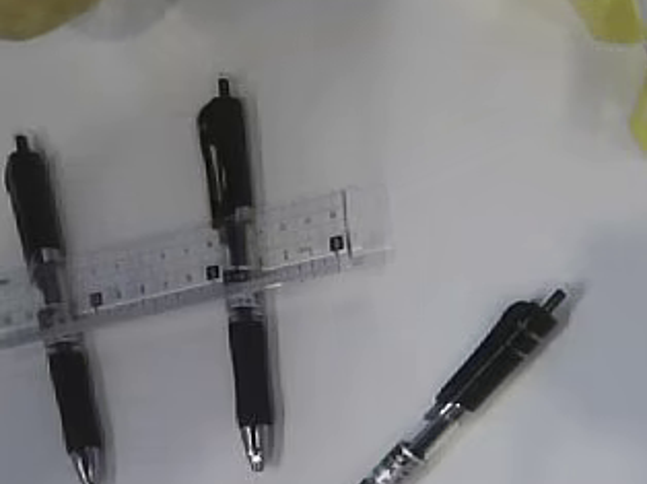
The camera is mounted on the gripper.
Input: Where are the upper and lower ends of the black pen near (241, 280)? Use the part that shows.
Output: (216, 79) and (263, 470)
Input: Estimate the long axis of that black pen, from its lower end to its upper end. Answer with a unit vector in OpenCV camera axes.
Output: x=-0.09, y=-0.94, z=0.34
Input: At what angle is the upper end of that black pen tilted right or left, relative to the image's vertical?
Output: left by 7 degrees
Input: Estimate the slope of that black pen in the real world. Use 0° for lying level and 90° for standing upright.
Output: 0 degrees
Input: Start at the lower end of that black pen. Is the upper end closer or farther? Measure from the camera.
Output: farther
